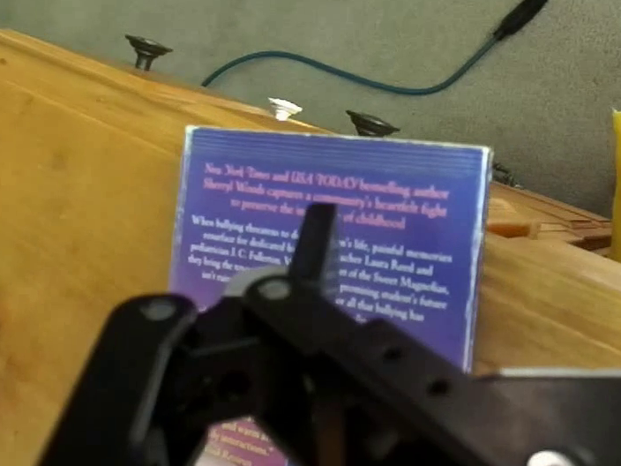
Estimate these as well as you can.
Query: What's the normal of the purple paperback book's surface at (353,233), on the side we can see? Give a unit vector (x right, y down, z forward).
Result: [-0.53, 0.00, -0.85]
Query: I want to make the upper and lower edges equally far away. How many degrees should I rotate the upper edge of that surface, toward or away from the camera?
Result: 0 deg.
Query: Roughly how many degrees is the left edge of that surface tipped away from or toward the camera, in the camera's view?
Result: Away by 28 deg.
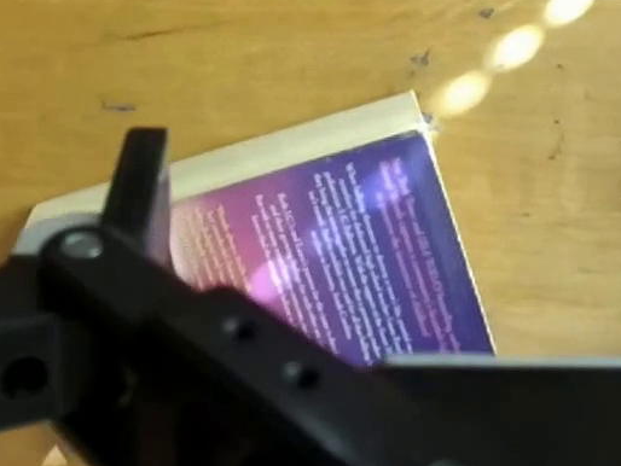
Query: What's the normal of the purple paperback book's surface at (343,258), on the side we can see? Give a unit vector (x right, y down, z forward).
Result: [-0.01, 0.39, -0.92]
